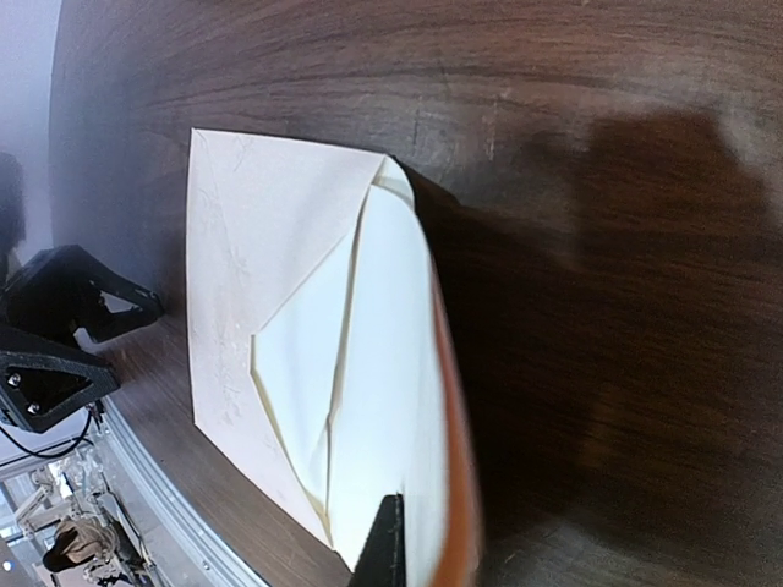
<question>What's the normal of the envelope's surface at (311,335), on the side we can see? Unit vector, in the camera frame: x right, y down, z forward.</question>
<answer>(-0.64, 0.19, -0.75)</answer>
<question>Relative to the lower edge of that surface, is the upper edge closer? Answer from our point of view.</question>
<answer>Yes.</answer>
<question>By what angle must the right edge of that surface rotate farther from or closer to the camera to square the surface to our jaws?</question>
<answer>Turn it 38° farther from the camera.</answer>
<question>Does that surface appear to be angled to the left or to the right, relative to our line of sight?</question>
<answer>Left.</answer>
